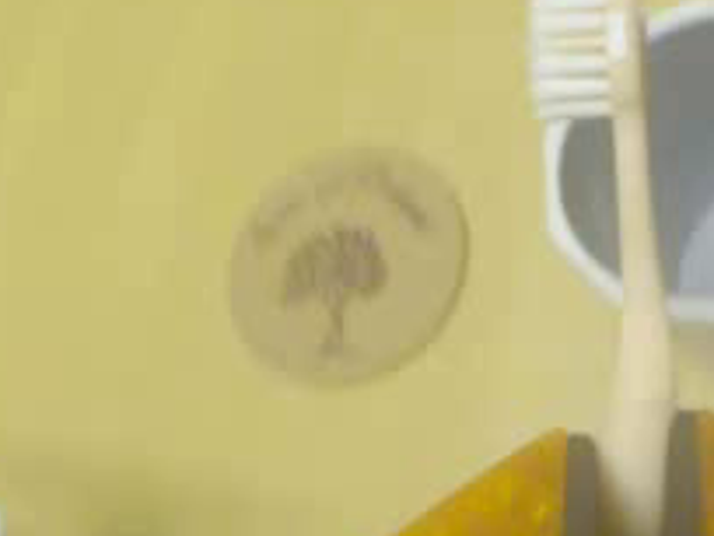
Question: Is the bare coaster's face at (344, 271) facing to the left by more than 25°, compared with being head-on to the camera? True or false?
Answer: true

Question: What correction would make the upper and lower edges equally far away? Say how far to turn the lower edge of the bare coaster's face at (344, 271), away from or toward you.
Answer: turn it away from me by 21°

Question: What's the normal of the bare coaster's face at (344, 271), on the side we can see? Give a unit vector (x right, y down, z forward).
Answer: (-0.51, -0.31, -0.80)

